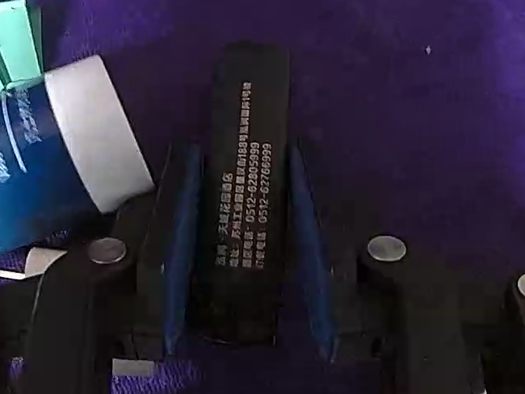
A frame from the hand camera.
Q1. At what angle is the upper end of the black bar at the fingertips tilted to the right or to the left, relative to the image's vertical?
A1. 4 deg right

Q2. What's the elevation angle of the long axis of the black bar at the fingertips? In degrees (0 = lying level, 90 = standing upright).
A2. 1 deg

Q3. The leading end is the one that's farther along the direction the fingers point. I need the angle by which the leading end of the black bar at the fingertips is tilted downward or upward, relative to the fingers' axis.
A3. 45 deg up

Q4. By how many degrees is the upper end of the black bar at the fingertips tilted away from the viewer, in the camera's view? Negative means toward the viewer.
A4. 12

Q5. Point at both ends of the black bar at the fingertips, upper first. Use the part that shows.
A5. (256, 44) and (234, 344)

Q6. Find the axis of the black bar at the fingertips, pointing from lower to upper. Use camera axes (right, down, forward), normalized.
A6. x=0.06, y=-0.98, z=0.19

